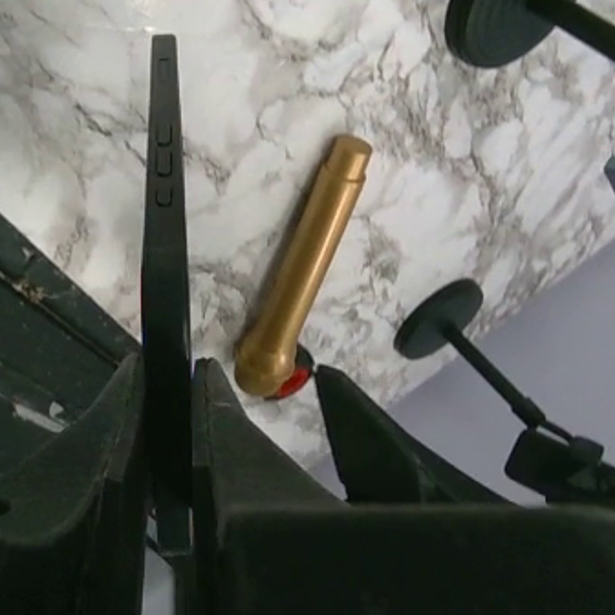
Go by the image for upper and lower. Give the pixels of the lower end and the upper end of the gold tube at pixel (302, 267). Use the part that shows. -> (250, 394) and (355, 137)
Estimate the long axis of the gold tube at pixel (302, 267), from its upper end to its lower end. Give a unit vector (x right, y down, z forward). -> [-0.32, 0.74, 0.59]
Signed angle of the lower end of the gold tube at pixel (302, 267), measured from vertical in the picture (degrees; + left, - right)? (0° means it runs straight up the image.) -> 22
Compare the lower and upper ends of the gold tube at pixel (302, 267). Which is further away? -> the lower end
